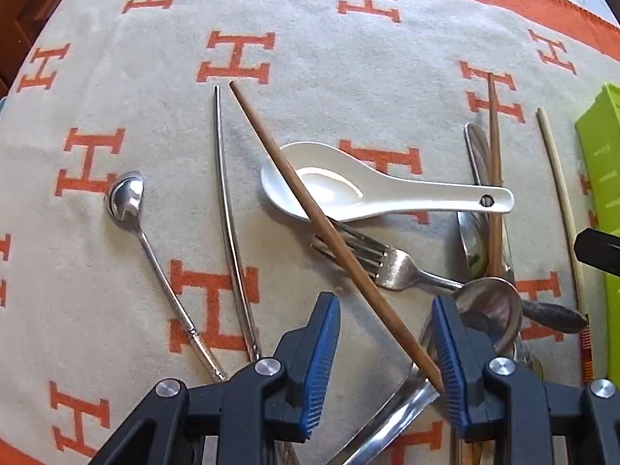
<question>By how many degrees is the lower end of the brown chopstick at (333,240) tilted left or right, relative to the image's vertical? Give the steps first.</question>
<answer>Ends: lower (444,389); upper (231,82)
Result: 35 degrees right</answer>
